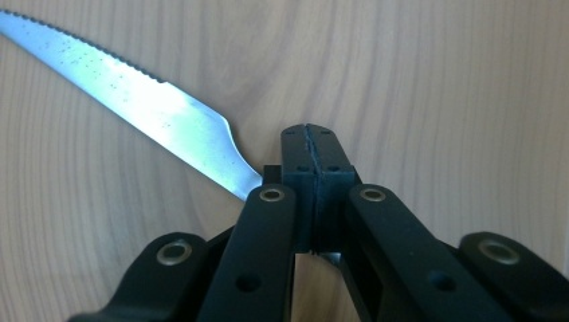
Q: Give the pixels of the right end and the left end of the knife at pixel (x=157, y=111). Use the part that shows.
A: (x=261, y=181) and (x=2, y=8)
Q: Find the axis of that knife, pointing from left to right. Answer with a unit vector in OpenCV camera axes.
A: (0.83, 0.56, 0.04)
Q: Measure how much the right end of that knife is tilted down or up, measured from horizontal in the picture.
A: down by 34°
